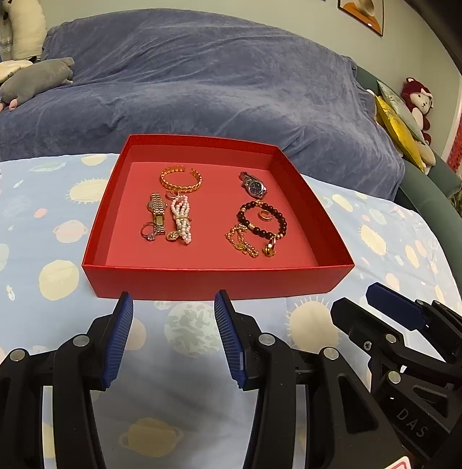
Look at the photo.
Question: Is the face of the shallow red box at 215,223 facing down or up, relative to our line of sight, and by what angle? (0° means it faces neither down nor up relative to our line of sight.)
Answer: 46 degrees up

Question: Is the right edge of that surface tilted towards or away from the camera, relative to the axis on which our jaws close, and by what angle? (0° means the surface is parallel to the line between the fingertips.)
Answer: 2 degrees away from the camera

